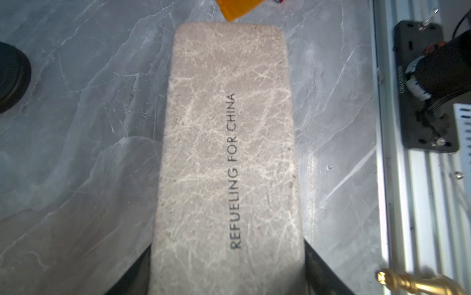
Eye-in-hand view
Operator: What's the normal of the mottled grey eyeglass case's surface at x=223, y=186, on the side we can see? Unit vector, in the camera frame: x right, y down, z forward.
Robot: [0.09, -0.29, -0.95]
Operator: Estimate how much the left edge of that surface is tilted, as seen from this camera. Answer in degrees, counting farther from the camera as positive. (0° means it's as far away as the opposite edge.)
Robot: -1
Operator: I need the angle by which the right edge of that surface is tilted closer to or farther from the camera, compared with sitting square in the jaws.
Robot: 4 deg farther
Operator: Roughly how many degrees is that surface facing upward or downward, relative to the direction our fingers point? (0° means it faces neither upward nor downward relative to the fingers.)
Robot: 44 deg up
